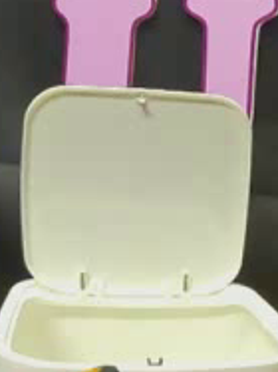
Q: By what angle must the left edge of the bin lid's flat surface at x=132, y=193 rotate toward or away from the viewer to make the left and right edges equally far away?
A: turn it away from the viewer by 4 degrees
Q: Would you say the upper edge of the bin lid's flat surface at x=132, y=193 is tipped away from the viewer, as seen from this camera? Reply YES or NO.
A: NO
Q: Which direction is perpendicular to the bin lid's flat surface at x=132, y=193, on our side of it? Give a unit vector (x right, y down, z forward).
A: [0.08, 0.26, -0.96]
